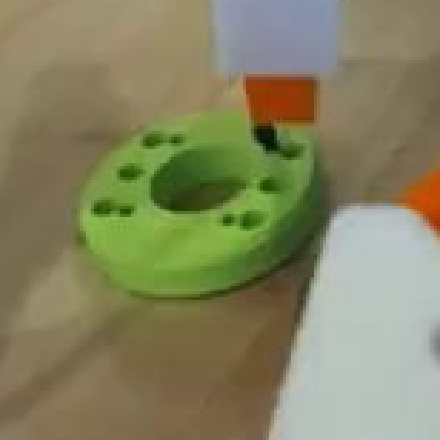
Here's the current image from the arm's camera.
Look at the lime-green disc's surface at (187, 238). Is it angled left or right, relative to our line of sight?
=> Left.
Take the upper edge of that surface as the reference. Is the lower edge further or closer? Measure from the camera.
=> Closer.
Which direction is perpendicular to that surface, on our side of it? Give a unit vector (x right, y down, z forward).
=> [-0.24, -0.71, -0.66]
